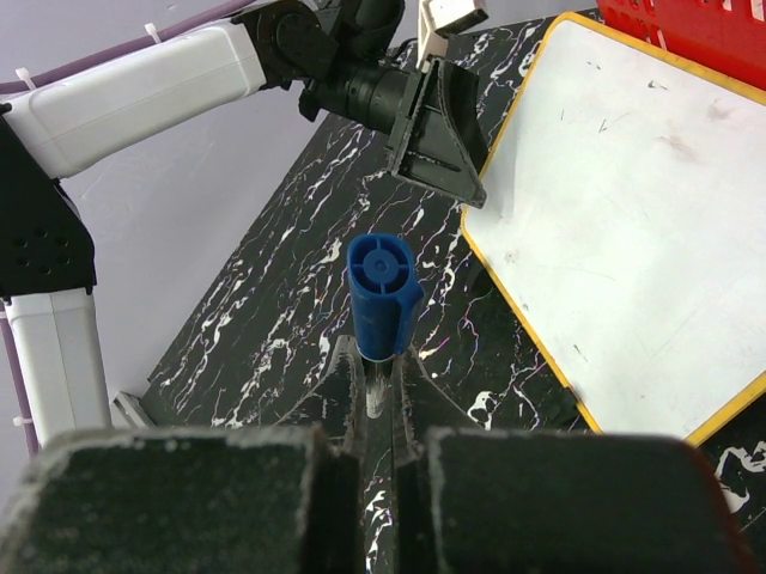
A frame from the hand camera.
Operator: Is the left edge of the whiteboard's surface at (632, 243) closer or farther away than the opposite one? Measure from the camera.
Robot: farther away
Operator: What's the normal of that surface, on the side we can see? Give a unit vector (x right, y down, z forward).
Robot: [-0.92, -0.07, -0.40]
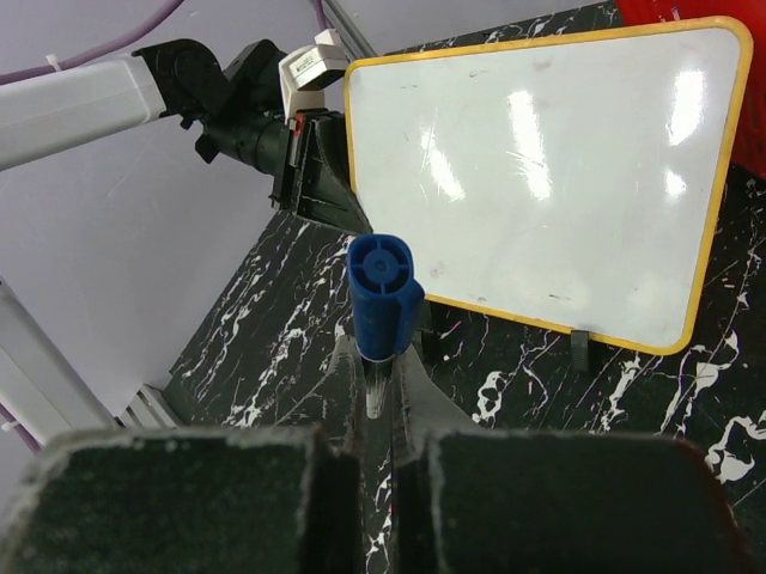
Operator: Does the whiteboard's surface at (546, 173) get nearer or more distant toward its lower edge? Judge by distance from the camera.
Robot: more distant
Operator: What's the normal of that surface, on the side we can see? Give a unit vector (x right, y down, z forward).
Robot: [-0.57, 0.35, -0.74]
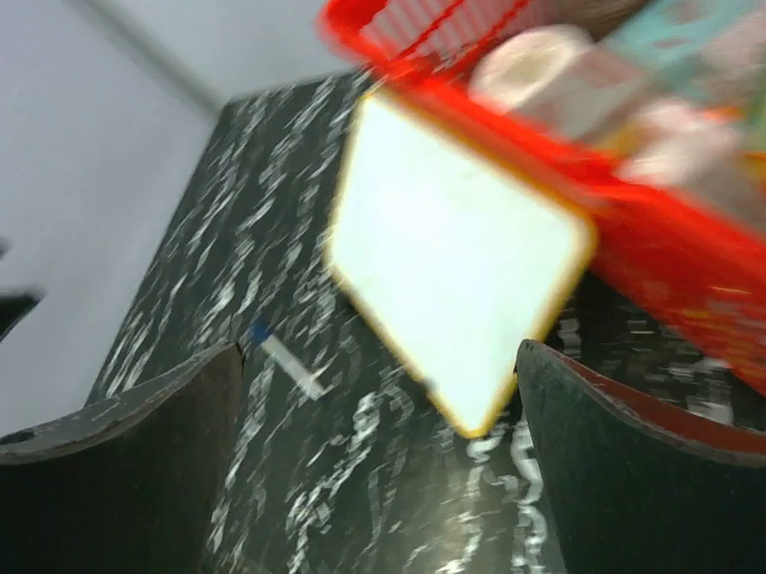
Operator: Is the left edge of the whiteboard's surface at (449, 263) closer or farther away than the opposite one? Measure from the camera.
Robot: farther away
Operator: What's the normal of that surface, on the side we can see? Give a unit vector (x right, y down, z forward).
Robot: [-0.82, 0.10, -0.56]
